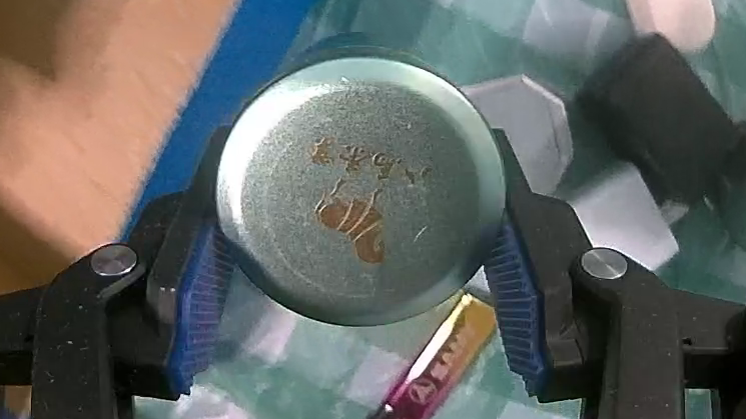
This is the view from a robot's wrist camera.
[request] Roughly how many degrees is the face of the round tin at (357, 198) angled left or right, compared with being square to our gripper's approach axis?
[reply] Left by 2°.
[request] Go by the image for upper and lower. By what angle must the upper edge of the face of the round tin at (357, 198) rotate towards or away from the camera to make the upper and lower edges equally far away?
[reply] Turn it away from the camera by 7°.
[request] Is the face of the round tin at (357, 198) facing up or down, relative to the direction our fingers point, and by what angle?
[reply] Up by 27°.
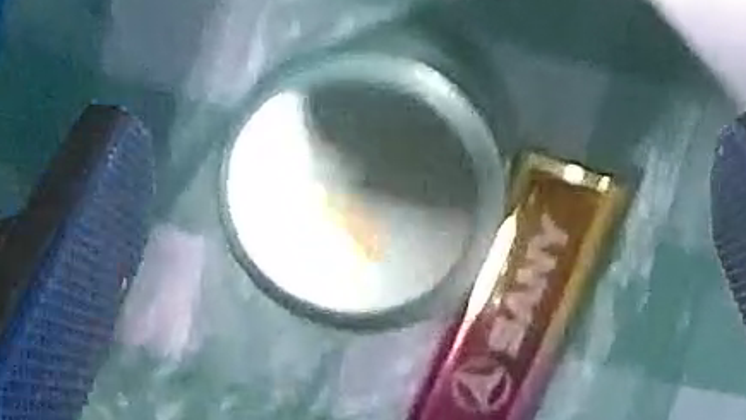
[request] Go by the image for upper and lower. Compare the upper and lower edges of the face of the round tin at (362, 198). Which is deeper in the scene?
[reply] Lower.
